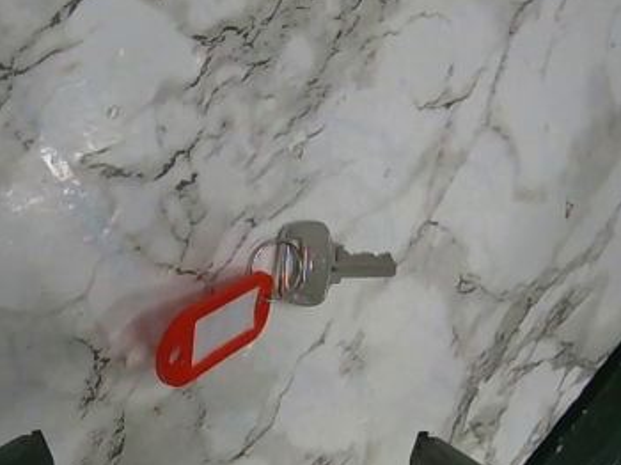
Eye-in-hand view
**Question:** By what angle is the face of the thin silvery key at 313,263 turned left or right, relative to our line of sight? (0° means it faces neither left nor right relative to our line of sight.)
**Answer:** 46° right

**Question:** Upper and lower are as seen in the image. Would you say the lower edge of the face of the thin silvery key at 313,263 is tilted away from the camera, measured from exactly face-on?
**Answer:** yes

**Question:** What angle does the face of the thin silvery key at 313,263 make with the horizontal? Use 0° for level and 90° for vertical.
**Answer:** 6°

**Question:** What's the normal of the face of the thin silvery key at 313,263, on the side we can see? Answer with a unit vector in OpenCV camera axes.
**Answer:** [0.71, 0.07, -0.70]

